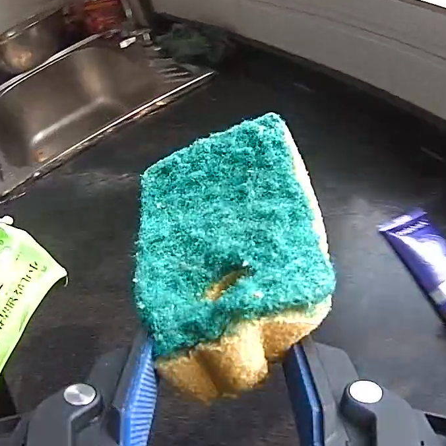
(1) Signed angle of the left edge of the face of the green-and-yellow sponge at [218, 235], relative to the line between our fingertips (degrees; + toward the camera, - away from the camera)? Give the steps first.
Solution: Normal (right, down, forward): (-0.38, -0.60, -0.70)
Line between the fingertips: (1.00, 0.00, 0.00)
Result: -22
